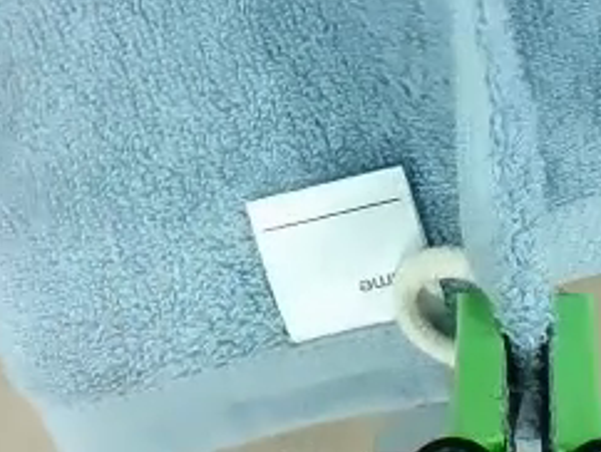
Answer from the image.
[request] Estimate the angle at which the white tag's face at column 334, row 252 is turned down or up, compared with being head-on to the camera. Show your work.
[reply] Normal (right, down, forward): (-0.12, 0.41, -0.90)
Result: Down by 26°
